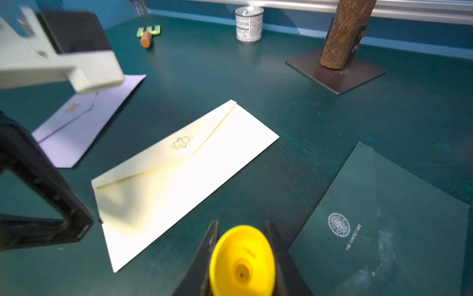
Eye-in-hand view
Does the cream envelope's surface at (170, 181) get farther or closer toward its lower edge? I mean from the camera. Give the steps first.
Normal (right, down, forward): [-0.02, -0.63, -0.78]
Result: closer
